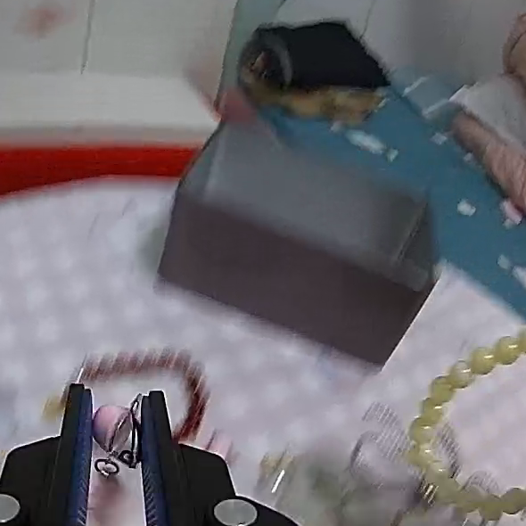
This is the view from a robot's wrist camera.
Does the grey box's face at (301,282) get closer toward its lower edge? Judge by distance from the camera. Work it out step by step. Normal (right, down, forward): [-0.21, 0.56, -0.80]
Result: nope
